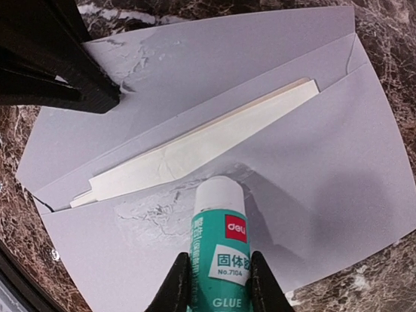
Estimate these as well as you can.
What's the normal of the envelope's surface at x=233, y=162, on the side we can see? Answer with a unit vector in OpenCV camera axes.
x=-0.18, y=0.16, z=-0.97
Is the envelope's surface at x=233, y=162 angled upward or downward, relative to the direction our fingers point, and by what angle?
up by 22 deg
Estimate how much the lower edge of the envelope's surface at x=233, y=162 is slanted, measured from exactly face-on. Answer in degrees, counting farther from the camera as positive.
11
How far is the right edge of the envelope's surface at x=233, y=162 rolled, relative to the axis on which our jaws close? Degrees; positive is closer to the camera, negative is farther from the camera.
8
